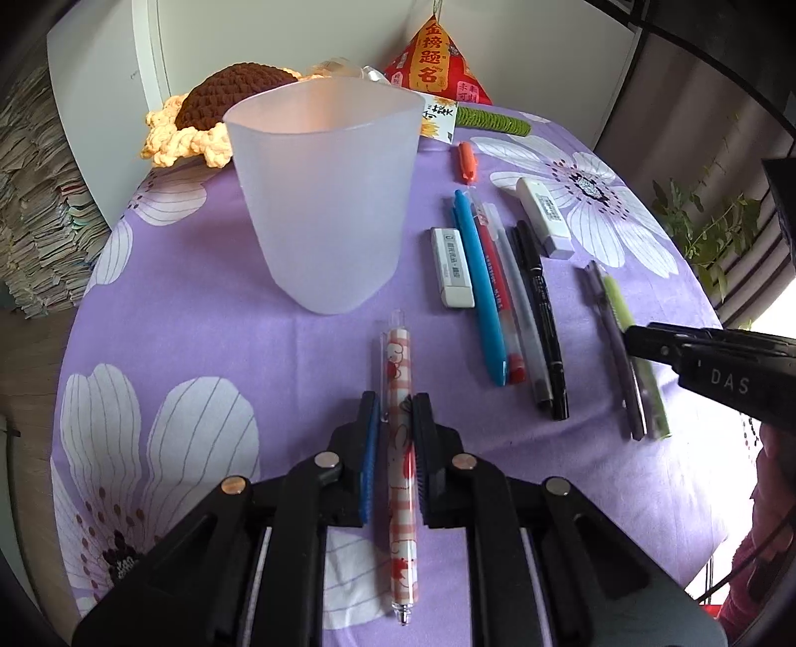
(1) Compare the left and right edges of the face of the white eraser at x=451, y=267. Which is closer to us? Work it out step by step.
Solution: Normal (right, down, forward): (0.10, -0.48, -0.87)
Result: left
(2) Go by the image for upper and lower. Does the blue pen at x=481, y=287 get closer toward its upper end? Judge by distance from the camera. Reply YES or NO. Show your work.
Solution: Ends: upper x=456, y=190; lower x=500, y=386
Axis, lower to upper (right, down, forward): (-0.04, -0.87, 0.49)
Result: NO
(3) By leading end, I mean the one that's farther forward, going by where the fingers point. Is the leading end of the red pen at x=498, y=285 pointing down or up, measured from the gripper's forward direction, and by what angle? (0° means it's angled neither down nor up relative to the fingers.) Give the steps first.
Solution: Ends: upper x=471, y=188; lower x=519, y=383
Axis, lower to upper (right, down, forward): (-0.03, -0.88, 0.47)
Fingers: (-0.01, -0.26, 0.97)
Result: up by 47°
